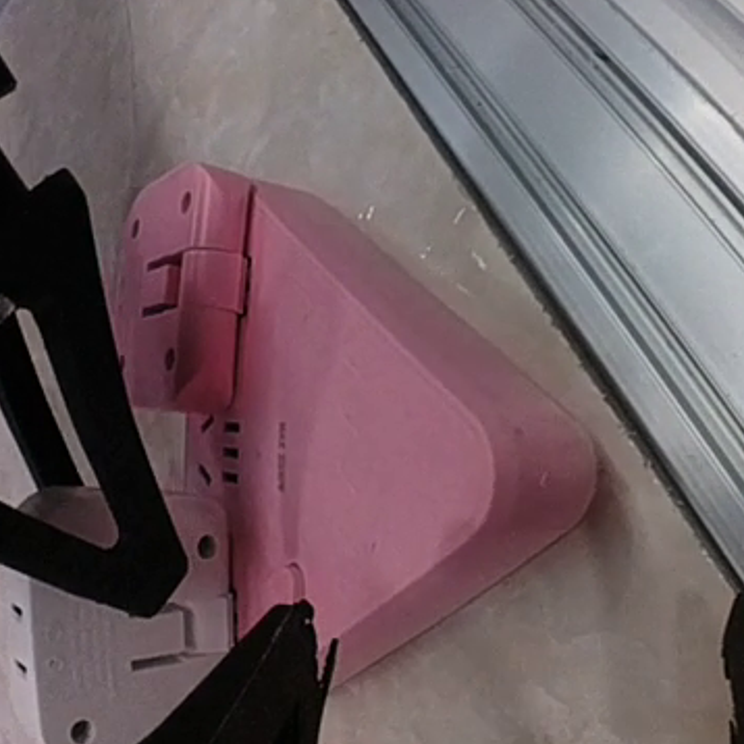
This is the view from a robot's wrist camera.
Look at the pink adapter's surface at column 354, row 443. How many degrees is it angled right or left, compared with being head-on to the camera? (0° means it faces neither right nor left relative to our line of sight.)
Left by 48 degrees
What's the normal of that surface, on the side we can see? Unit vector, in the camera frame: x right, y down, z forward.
x=-0.72, y=-0.07, z=-0.69
